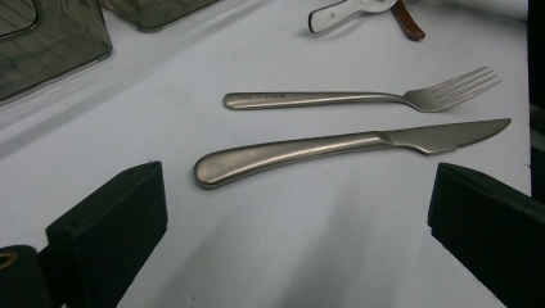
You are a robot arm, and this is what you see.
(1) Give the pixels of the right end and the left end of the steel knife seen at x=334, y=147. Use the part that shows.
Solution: x=510, y=127 and x=193, y=164
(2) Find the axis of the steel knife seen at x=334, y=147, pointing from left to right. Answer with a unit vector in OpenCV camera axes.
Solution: x=0.95, y=-0.11, z=0.29
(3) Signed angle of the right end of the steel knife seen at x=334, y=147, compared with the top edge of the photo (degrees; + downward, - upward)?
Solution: -7
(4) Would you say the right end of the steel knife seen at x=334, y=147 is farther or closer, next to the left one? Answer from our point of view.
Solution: farther
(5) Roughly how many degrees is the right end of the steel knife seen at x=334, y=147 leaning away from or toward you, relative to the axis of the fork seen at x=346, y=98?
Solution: away by 3°
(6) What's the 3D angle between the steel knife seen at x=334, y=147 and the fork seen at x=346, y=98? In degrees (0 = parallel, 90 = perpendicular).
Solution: 4°
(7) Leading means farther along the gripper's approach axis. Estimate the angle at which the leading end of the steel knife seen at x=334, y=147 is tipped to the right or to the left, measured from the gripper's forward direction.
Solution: right by 72°
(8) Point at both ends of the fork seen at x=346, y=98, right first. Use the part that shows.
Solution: x=498, y=97 and x=223, y=100
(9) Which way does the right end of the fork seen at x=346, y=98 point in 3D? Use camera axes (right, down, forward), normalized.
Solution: x=0.97, y=-0.06, z=0.24
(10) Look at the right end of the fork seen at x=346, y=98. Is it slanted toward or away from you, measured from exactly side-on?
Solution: away
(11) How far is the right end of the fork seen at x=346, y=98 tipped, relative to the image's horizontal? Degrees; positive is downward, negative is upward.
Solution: -1
